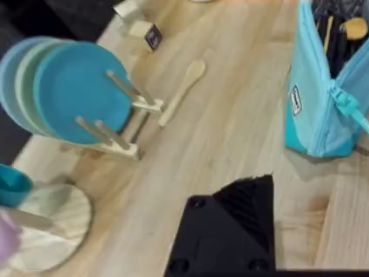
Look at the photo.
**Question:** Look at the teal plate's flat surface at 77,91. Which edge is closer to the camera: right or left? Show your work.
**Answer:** Normal (right, down, forward): x=0.77, y=0.15, z=-0.62
Result: left

